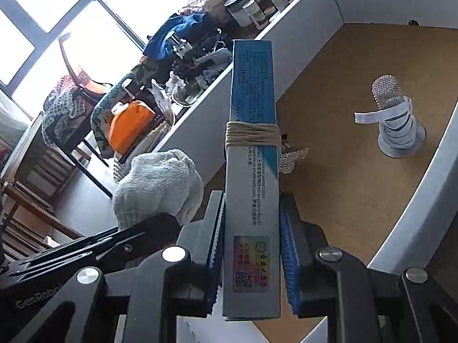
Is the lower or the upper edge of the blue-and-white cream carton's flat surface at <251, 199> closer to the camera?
the lower edge
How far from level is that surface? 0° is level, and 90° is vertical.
42 degrees
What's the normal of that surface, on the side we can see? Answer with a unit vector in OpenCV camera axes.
x=0.00, y=-0.27, z=-0.96
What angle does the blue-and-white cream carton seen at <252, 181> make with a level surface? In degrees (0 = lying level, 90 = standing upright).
18 degrees
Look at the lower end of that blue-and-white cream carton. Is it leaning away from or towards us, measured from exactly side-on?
towards us
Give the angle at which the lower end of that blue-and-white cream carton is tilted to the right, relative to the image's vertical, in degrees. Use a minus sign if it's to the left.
1
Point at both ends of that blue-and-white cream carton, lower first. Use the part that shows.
<254, 320> and <249, 40>
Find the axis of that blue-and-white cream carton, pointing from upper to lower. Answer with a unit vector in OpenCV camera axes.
x=-0.01, y=0.96, z=-0.27
